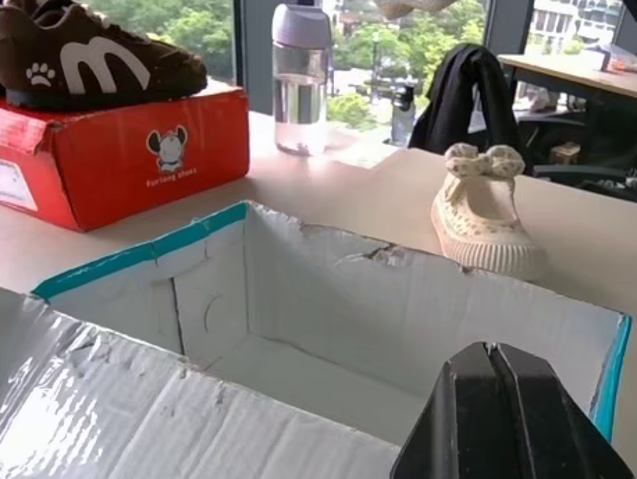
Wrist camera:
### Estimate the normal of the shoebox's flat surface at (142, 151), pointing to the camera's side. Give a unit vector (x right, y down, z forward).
x=0.83, y=0.20, z=-0.53

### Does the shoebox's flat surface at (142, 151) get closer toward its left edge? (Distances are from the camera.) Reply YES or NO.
YES

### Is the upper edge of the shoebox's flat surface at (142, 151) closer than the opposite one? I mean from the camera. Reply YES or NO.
YES

